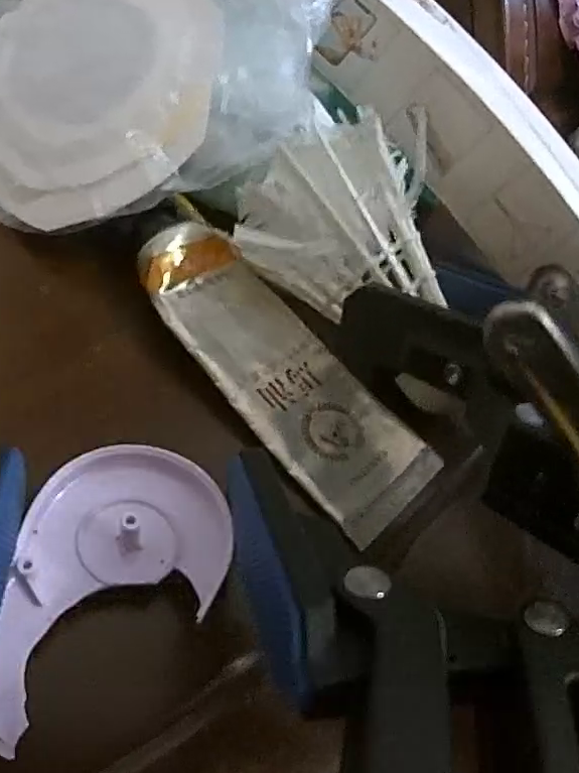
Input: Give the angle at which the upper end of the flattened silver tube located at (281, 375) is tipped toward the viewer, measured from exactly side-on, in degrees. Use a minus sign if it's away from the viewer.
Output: -7
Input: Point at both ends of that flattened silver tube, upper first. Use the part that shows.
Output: (152, 236) and (405, 517)
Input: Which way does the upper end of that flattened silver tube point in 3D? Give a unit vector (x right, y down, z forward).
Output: [-0.67, -0.74, 0.08]
